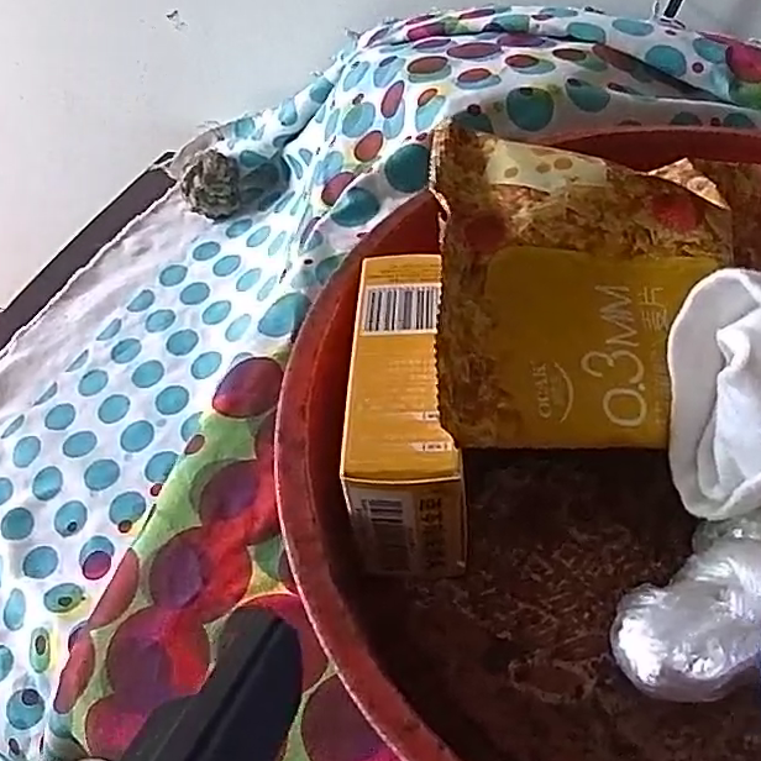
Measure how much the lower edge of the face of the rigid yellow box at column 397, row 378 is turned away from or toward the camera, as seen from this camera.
toward by 43°
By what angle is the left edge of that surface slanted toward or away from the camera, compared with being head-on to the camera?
away by 8°
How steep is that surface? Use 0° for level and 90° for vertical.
1°
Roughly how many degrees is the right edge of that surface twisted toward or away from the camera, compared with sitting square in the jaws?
away by 1°
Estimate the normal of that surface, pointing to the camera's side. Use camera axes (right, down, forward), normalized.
x=-0.12, y=-0.67, z=-0.73
